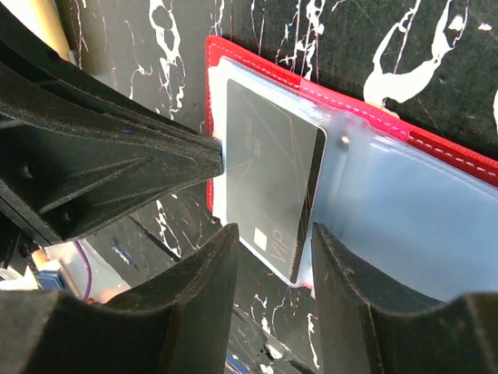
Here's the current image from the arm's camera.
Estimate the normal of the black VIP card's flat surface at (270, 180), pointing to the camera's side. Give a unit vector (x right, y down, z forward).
x=-0.74, y=0.37, z=-0.56
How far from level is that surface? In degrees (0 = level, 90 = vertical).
3°
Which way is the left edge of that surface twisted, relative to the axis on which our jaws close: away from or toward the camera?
away
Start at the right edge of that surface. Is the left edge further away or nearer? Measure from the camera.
further away
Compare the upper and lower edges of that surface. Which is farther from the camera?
lower
